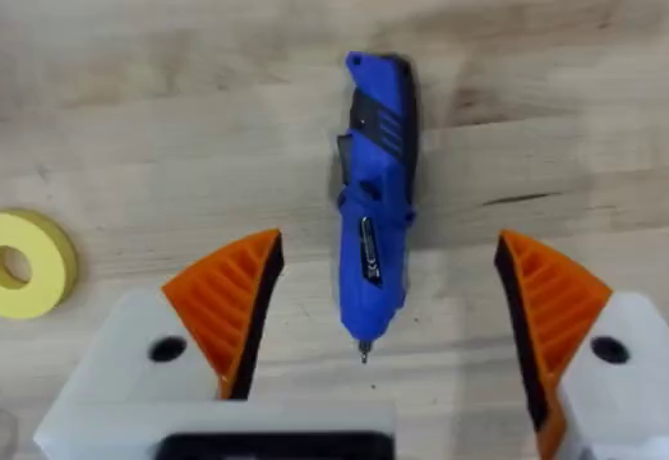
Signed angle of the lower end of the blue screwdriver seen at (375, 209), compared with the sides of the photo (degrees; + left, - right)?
3
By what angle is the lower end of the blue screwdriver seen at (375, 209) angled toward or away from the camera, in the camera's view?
away by 7 degrees
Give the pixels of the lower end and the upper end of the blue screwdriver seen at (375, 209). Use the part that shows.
(368, 362) and (383, 53)
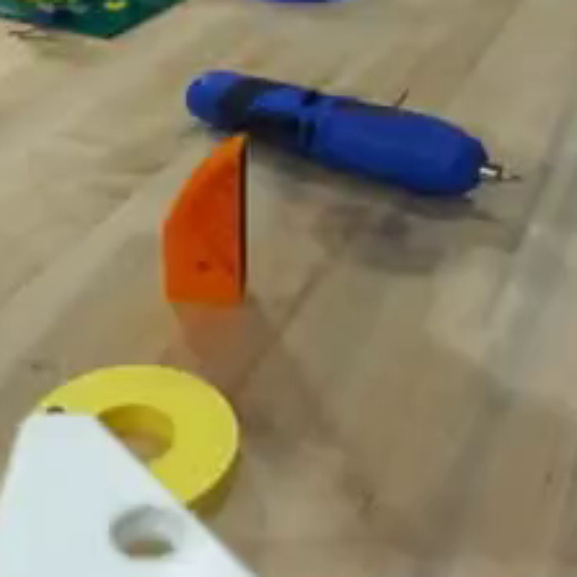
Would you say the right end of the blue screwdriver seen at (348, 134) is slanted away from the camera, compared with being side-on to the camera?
no
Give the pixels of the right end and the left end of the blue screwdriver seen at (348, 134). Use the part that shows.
(509, 180) and (188, 88)
